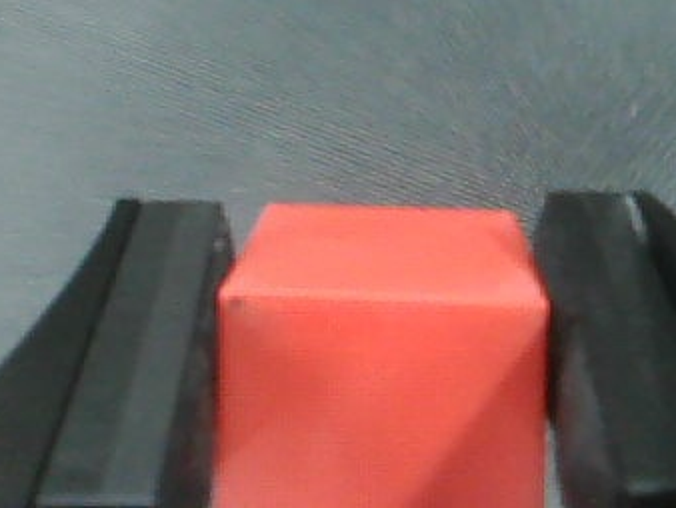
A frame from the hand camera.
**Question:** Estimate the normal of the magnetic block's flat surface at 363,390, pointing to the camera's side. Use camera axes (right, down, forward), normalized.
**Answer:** x=-0.10, y=0.38, z=-0.92

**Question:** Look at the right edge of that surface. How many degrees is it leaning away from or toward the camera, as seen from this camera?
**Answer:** Toward the camera by 5 deg

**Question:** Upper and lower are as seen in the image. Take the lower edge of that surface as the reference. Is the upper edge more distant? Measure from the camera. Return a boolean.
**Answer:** False

